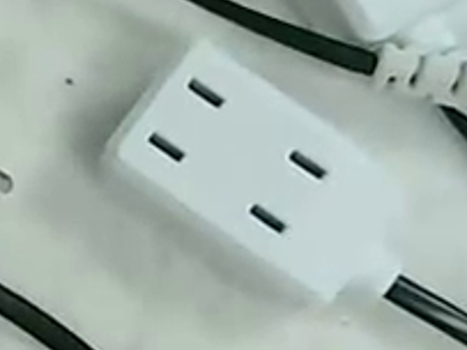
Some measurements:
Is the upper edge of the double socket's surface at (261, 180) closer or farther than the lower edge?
Farther.
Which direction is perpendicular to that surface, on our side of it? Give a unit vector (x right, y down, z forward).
(0.21, -0.24, -0.95)
